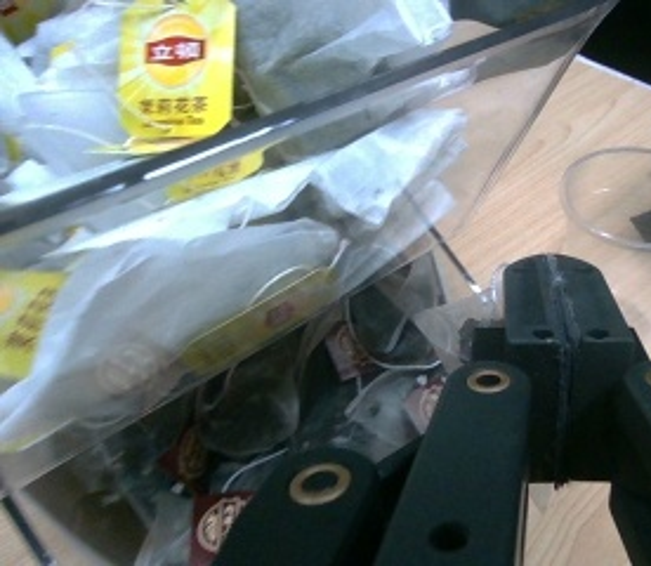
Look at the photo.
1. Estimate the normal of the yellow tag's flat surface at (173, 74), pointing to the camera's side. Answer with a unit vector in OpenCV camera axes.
(-0.34, -0.18, -0.92)
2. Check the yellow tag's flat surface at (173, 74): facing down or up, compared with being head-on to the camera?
Up.
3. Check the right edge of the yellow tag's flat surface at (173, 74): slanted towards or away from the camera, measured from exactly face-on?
Towards.
